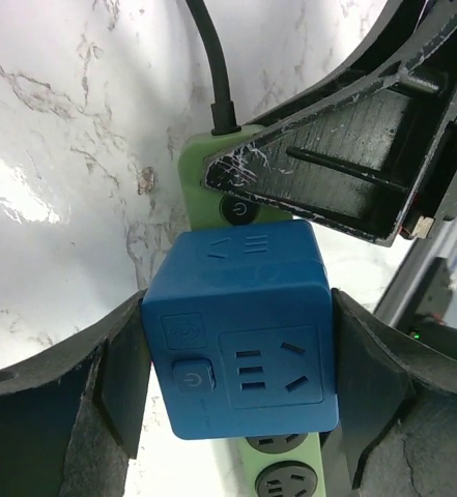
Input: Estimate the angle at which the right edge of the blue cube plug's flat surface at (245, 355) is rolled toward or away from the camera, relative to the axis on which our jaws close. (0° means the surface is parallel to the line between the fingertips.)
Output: toward by 2 degrees
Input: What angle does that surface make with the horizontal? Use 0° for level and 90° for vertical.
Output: 45 degrees
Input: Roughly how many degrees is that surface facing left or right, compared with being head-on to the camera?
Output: left by 2 degrees
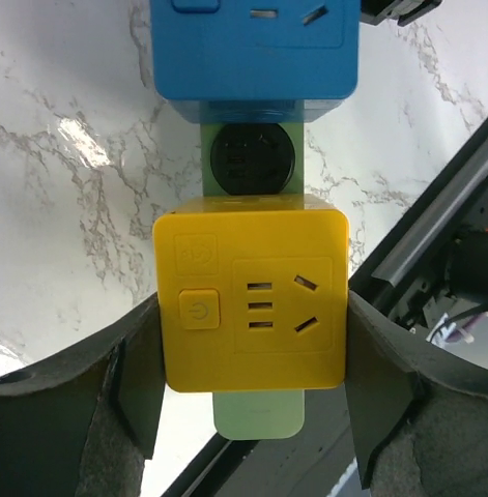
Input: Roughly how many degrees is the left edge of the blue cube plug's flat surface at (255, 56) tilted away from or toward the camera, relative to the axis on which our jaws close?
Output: toward by 3 degrees
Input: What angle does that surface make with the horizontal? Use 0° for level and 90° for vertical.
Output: 32 degrees
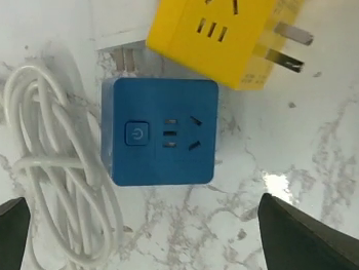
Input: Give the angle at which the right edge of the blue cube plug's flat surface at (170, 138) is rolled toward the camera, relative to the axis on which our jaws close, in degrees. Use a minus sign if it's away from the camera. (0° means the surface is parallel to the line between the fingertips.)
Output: -13
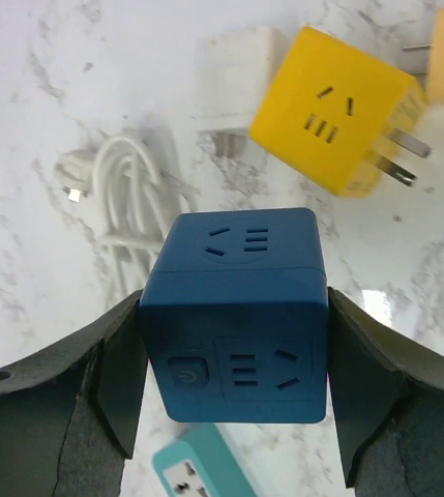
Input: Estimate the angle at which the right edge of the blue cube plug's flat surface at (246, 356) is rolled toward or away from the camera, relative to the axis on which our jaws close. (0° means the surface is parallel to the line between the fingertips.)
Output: toward by 4 degrees
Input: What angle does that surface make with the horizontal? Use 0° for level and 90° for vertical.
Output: 34 degrees
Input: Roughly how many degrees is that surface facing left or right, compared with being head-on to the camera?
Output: left by 5 degrees
